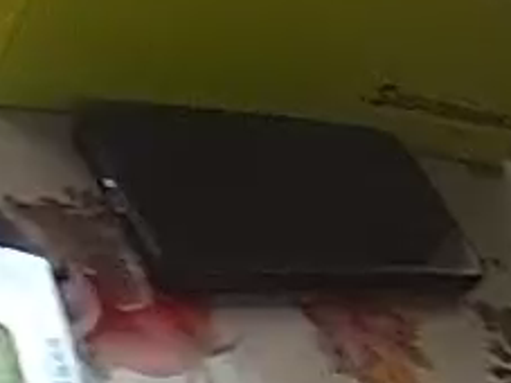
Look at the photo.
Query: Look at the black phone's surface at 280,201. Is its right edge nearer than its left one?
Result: No
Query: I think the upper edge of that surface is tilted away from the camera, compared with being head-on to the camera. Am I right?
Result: Yes
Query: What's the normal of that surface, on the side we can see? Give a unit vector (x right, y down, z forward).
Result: [0.50, -0.67, -0.56]
